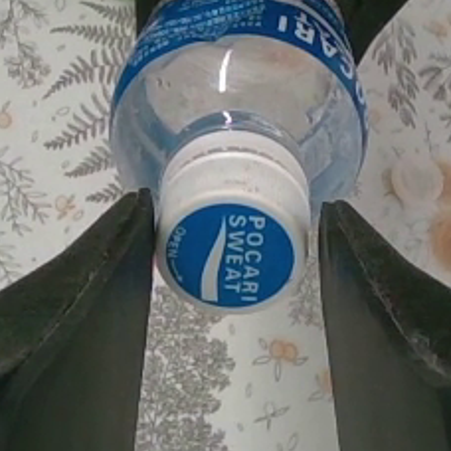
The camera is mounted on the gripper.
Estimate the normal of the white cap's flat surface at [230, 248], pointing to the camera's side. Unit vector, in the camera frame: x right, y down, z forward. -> x=-0.04, y=0.50, z=-0.87
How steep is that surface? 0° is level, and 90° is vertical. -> 50°
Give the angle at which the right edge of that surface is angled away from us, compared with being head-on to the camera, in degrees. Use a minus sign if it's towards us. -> -2
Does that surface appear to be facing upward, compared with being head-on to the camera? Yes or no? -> No
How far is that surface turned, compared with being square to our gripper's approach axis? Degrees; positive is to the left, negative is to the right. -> 1
